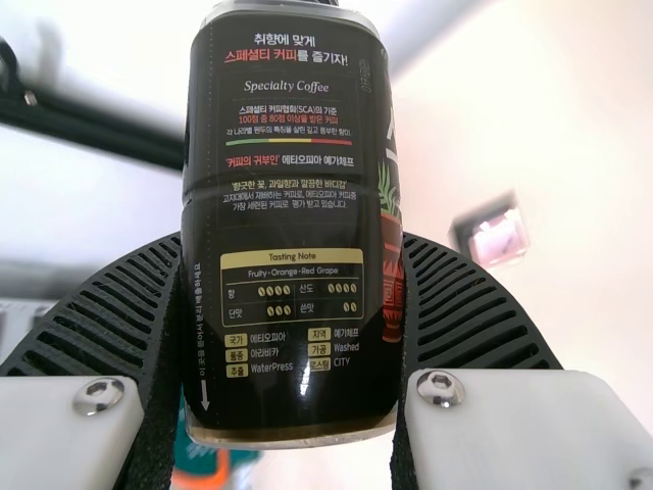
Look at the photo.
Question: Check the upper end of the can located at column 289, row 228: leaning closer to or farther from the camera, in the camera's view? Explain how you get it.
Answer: Ends: upper column 284, row 0; lower column 295, row 446
Axis, lower to upper (right, down, forward): (-0.04, -0.99, 0.12)
Result: farther

